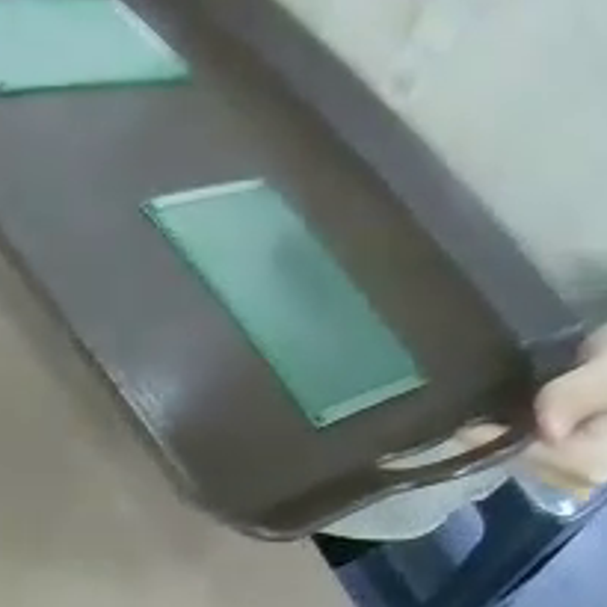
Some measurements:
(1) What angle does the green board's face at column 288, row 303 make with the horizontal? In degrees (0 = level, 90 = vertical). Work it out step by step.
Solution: Normal (right, down, forward): [0.48, -0.65, -0.59]
Up: [0.41, -0.61, -0.68]
Result: 7 degrees
